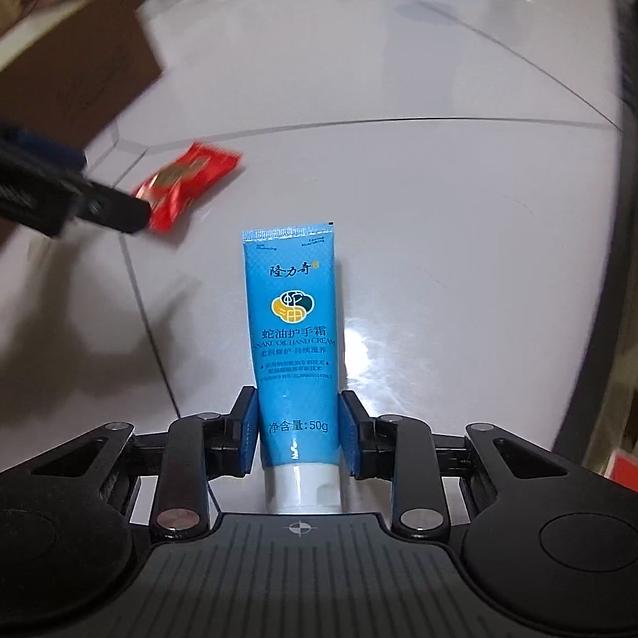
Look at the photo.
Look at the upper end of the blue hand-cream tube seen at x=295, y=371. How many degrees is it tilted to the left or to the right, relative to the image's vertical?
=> to the left by 4°
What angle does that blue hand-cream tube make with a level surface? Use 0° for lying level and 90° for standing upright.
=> 20°
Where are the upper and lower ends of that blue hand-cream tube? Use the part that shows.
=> x=286, y=226 and x=304, y=514
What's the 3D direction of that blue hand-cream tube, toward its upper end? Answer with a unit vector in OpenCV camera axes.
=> x=-0.07, y=-0.99, z=0.09
